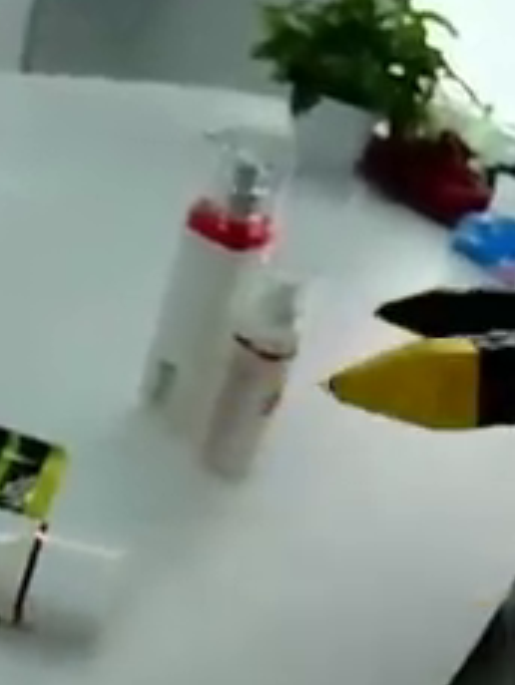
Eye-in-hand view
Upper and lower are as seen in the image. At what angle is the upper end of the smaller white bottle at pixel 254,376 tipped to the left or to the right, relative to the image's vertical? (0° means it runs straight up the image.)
To the right by 19°.

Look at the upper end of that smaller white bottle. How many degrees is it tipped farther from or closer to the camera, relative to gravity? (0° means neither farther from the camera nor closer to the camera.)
Farther from the camera by 1°.

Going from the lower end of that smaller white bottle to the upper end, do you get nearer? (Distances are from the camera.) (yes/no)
Yes.

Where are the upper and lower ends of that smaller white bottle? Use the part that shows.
287,277 and 218,474

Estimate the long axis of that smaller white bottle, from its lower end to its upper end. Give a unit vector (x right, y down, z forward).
[0.29, -0.85, -0.45]

